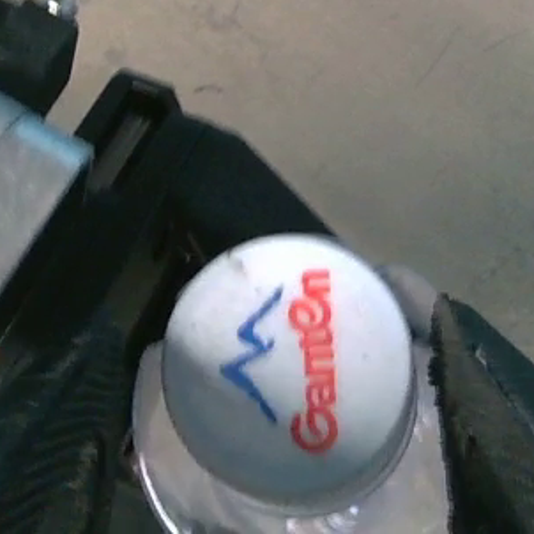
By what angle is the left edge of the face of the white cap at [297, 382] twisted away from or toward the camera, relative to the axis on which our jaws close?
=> Away by 4 degrees.
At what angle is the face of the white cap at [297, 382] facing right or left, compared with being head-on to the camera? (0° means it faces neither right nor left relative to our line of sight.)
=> Left by 3 degrees.
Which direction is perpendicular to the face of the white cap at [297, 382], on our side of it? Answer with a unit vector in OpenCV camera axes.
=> (-0.09, -0.26, -0.96)
